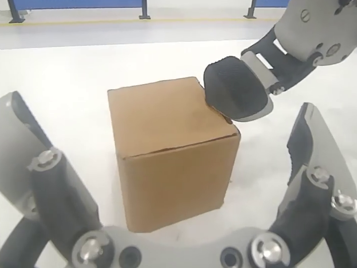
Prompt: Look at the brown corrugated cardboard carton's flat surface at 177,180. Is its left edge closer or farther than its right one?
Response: closer

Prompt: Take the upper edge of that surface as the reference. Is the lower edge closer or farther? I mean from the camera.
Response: farther

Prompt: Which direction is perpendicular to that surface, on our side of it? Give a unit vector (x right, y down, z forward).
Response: [0.30, 0.64, -0.71]

